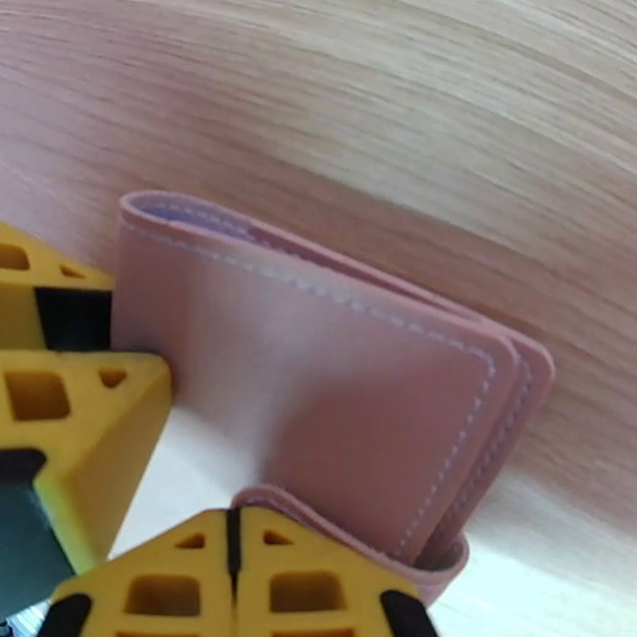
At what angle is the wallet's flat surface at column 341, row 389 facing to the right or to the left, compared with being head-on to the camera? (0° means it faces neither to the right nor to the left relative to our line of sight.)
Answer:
22° left
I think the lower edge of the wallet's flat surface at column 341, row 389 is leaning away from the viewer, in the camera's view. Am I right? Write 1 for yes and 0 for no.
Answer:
1
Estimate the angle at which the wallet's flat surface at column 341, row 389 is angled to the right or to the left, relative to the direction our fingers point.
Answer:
32° left
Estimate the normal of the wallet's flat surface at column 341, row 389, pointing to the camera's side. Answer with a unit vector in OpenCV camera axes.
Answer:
x=-0.37, y=0.31, z=-0.88
